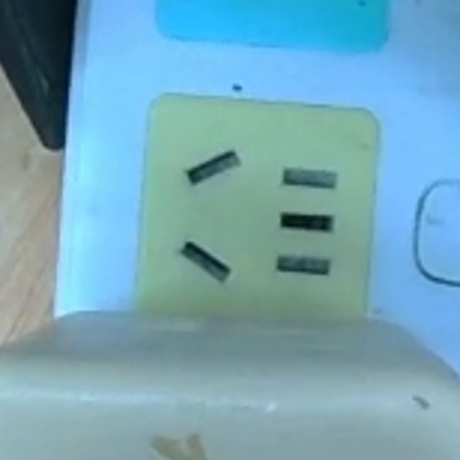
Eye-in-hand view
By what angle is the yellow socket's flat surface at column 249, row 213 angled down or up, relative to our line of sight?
0°
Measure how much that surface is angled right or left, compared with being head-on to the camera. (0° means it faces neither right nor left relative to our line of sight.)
1° right
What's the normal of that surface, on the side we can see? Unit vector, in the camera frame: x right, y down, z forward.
[0.00, 0.01, -1.00]
